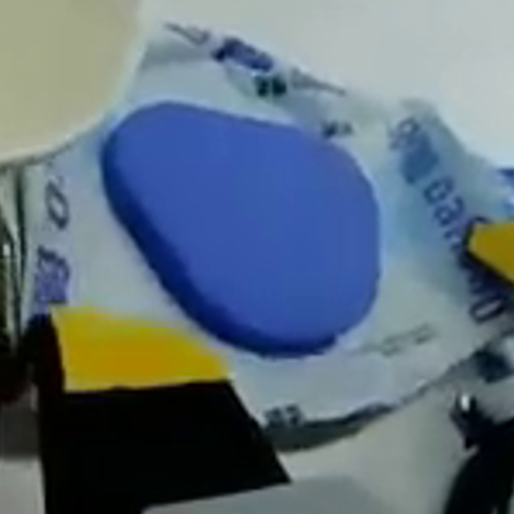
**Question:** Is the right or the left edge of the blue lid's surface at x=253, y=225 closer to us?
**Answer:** left

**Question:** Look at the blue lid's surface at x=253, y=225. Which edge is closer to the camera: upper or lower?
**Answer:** lower

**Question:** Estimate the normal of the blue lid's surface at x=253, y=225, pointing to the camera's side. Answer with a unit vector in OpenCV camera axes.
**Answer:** (0.69, -0.37, -0.62)

